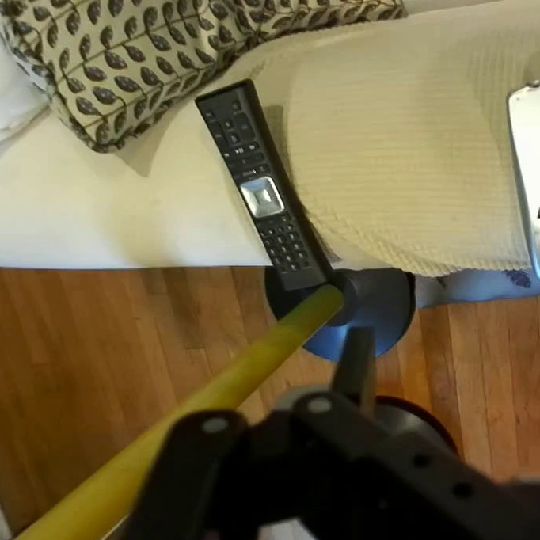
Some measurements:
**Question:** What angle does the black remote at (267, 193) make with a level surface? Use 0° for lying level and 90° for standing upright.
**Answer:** 10°

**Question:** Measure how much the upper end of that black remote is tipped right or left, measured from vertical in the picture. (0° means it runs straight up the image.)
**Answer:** left by 23°

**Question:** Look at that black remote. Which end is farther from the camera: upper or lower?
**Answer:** lower

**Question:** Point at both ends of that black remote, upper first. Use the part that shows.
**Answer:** (222, 88) and (309, 289)

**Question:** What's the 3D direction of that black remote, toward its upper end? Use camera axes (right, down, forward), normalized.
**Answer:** x=-0.38, y=-0.87, z=-0.31

